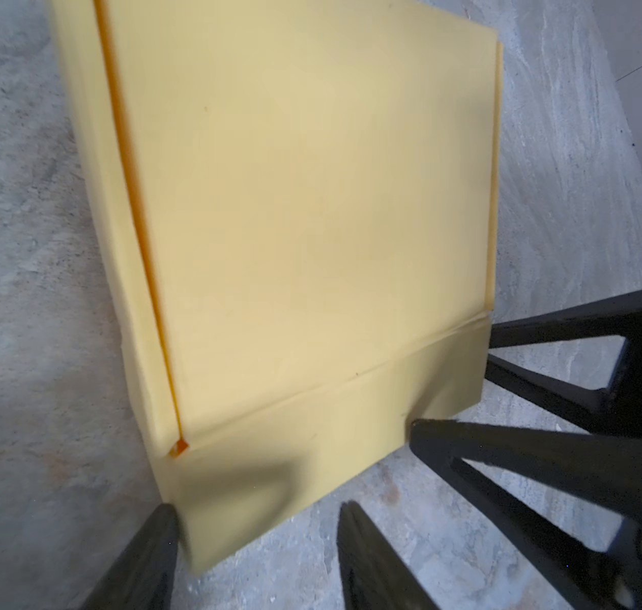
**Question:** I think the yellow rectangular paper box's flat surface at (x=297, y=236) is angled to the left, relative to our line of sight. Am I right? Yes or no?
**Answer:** no

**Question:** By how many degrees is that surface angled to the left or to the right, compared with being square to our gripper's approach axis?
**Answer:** right by 31°

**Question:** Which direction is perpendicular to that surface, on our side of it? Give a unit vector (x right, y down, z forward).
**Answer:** x=0.66, y=0.08, z=-0.75

